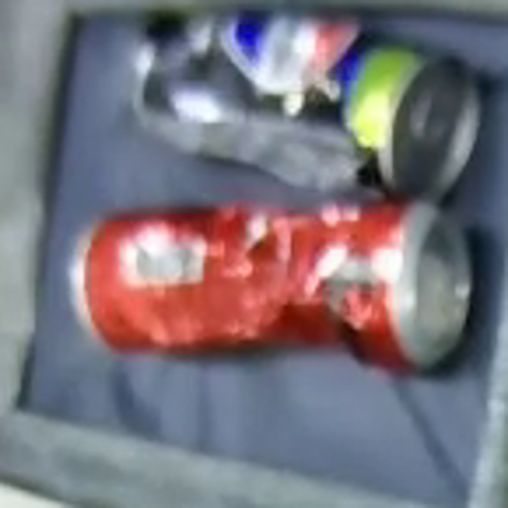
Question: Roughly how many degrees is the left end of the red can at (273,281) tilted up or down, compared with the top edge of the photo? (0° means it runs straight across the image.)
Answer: 2 degrees up

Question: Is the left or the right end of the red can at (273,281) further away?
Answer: The left end

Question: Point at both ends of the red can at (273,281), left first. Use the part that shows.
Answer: (74,278) and (471,292)

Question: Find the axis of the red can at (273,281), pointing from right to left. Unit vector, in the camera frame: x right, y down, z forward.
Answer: [-0.84, -0.02, 0.53]

